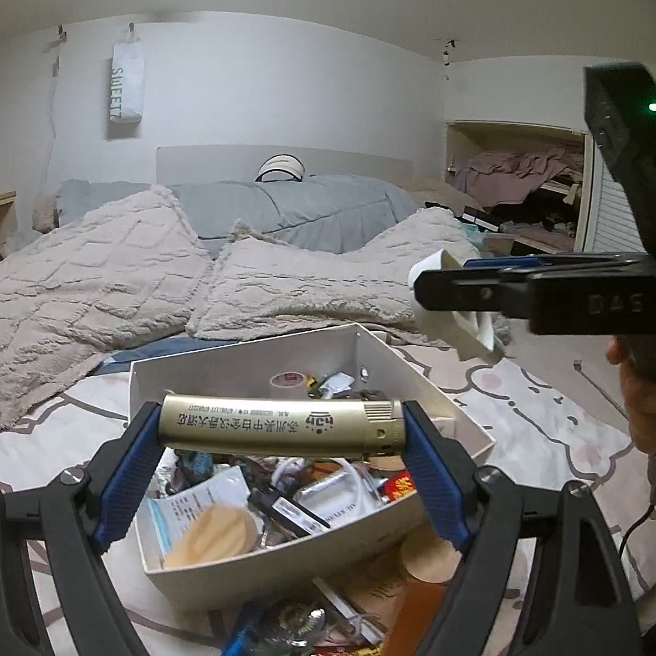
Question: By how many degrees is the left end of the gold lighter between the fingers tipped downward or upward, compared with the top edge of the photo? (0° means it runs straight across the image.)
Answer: 1 deg up

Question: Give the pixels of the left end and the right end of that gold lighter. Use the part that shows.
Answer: <159, 422> and <405, 426>

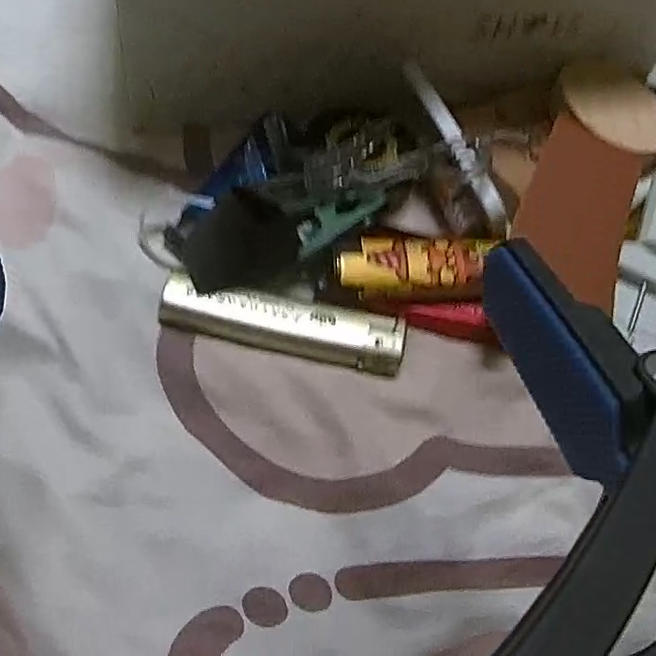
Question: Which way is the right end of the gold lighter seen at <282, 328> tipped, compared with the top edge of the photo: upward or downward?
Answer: down

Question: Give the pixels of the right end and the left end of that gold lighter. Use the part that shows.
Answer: <405, 346> and <160, 302>

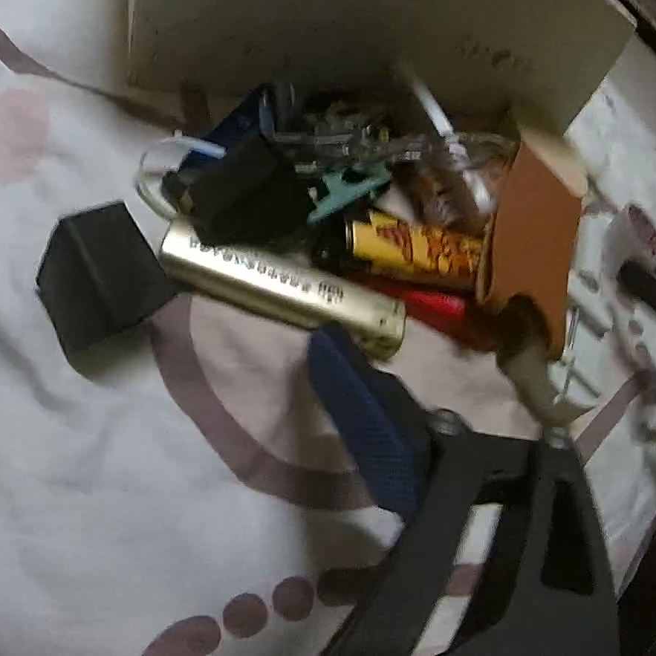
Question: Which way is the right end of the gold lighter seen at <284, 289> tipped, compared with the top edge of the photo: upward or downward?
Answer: down

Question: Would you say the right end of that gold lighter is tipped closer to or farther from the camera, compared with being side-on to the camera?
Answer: farther

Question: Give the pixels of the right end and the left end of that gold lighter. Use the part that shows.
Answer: <407, 327> and <160, 249>

